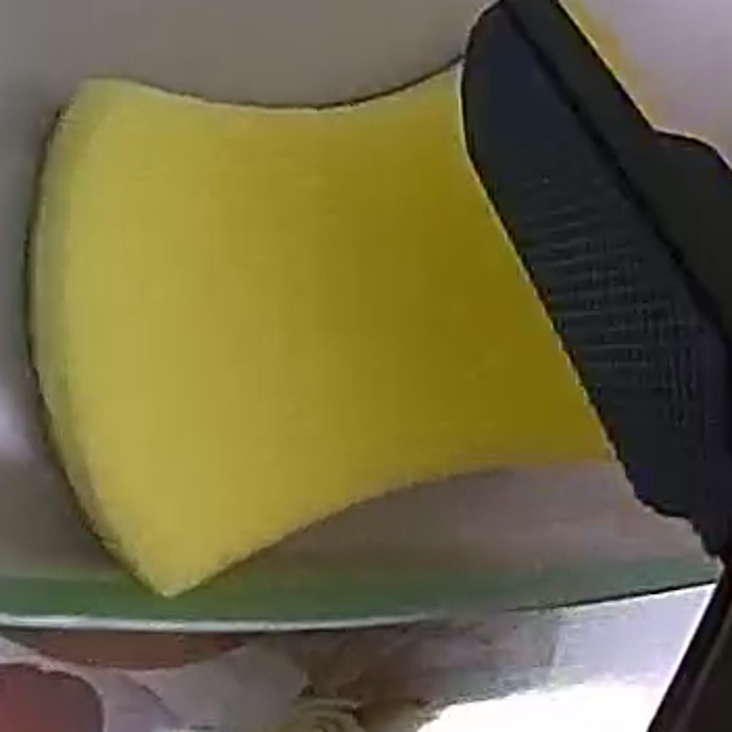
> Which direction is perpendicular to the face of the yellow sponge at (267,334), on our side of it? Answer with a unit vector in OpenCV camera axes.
x=0.43, y=0.17, z=-0.89
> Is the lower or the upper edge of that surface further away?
Lower.
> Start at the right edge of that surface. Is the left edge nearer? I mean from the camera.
Yes.
